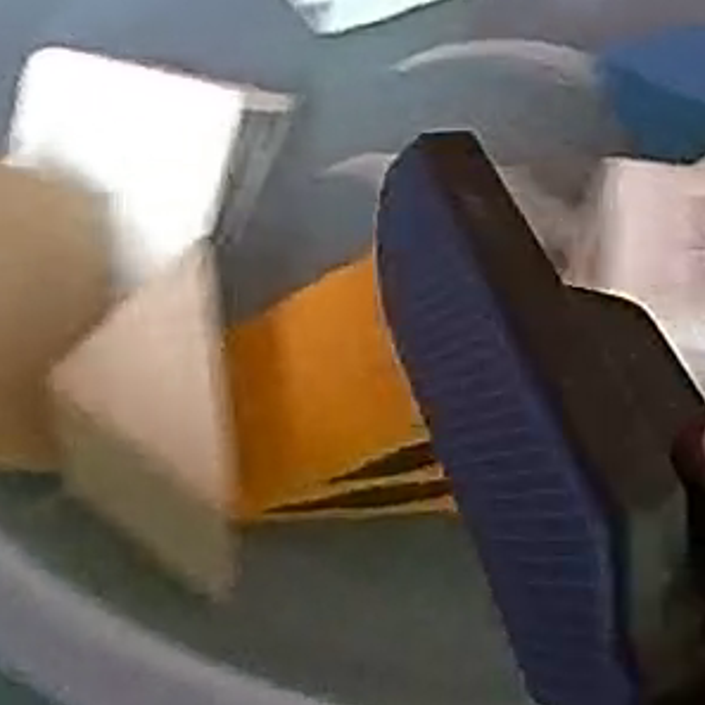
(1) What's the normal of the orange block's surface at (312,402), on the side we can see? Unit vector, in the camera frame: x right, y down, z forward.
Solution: (-0.22, -0.27, -0.94)
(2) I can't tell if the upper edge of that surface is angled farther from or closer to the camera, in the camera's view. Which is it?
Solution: farther
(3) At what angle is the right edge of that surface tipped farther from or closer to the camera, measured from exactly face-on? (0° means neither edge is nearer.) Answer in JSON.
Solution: {"direction": "closer", "degrees": 15}
